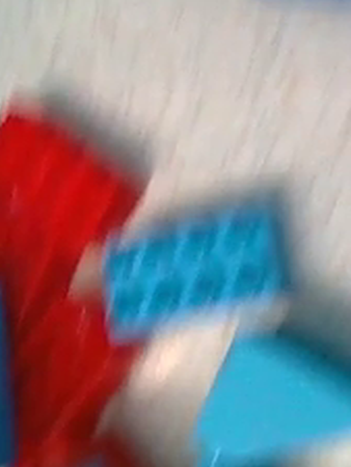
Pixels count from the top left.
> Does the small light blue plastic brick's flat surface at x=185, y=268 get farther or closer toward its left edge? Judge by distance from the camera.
Farther.
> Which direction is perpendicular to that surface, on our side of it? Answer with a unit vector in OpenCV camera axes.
x=-0.52, y=-0.07, z=-0.85
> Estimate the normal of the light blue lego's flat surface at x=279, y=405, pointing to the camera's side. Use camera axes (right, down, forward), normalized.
x=-0.51, y=-0.04, z=-0.86
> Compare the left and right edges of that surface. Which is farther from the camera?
The left edge.
